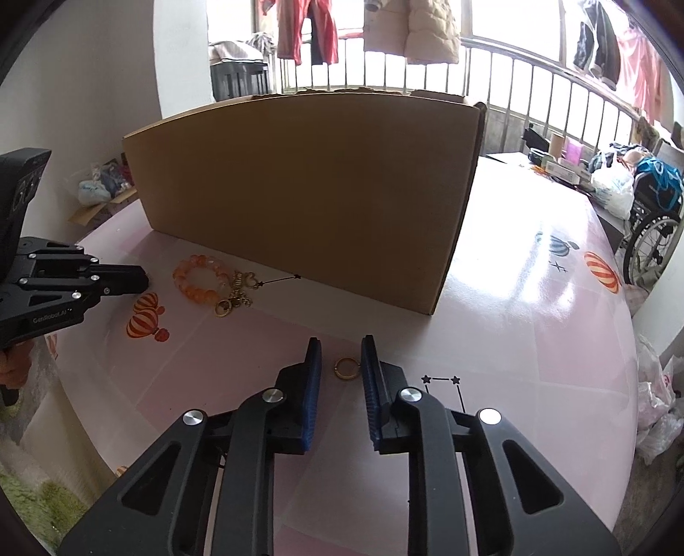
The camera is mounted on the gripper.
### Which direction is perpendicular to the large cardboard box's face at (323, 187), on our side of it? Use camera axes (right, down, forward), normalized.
[-0.41, 0.66, -0.63]

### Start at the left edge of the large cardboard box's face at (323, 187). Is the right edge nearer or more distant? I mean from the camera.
Nearer

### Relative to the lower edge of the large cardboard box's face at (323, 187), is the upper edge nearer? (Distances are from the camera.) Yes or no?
Yes

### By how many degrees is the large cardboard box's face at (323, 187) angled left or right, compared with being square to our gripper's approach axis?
Left by 28°

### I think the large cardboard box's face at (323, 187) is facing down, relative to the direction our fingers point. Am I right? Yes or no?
Yes

